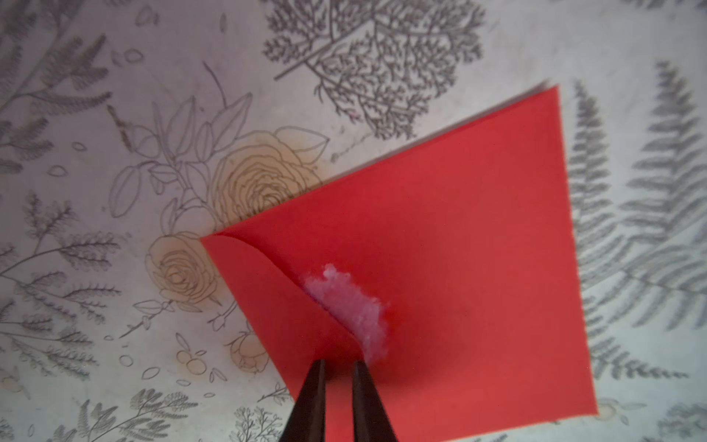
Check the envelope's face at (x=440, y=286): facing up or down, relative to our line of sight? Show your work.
Normal (right, down, forward): [-0.05, 0.29, -0.96]
Result: down
